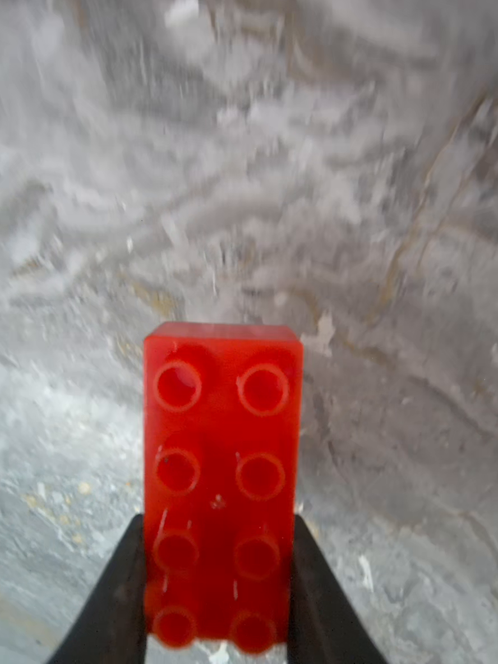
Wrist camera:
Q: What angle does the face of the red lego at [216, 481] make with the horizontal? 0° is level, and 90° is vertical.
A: 3°
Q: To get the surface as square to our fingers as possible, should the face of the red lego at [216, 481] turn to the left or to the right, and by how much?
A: Turn it 4° right
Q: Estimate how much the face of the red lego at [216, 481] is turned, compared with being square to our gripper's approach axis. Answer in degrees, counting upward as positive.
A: 22
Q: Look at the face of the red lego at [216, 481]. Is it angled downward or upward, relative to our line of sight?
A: Down
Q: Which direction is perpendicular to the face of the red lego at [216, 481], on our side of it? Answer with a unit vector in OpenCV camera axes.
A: [0.03, 0.11, -0.99]
